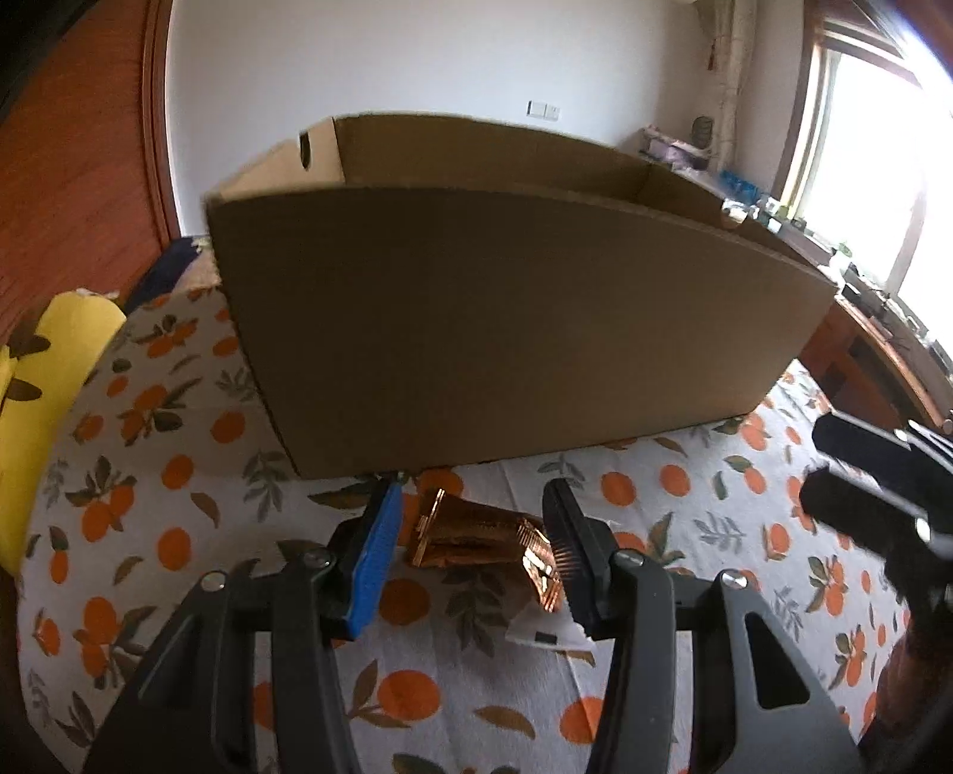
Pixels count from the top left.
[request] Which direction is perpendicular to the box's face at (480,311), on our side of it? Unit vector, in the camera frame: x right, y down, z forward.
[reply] (0.22, 0.75, -0.62)
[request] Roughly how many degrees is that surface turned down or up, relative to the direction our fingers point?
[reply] Down by 36 deg.
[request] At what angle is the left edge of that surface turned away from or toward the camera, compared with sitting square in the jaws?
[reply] Toward by 12 deg.
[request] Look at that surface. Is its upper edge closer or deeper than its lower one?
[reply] Closer.
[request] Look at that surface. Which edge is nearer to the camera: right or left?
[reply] Left.
